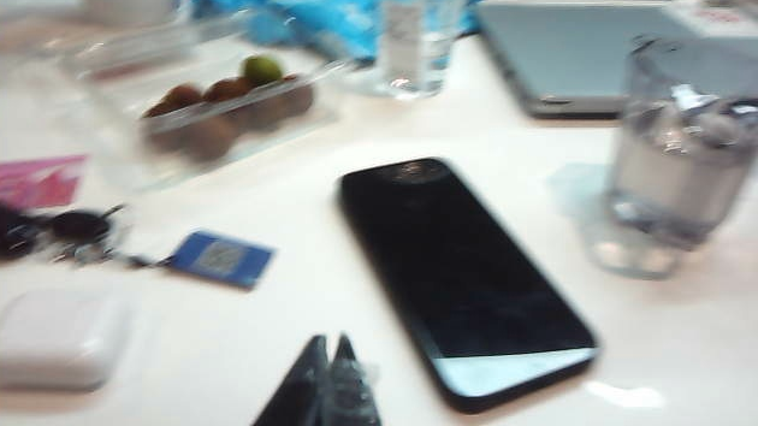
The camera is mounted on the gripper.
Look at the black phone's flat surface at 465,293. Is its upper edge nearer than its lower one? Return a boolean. false
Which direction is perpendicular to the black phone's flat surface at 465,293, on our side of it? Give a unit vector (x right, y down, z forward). (0.04, -0.75, -0.66)
